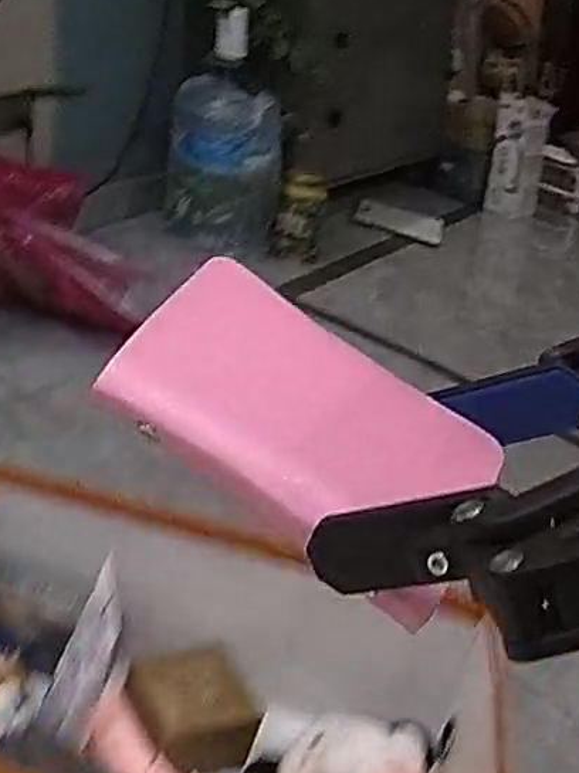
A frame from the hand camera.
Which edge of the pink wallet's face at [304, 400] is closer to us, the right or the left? the left edge
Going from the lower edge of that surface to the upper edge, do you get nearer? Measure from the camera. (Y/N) N
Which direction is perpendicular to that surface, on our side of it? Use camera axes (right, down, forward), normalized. [0.37, -0.68, -0.64]
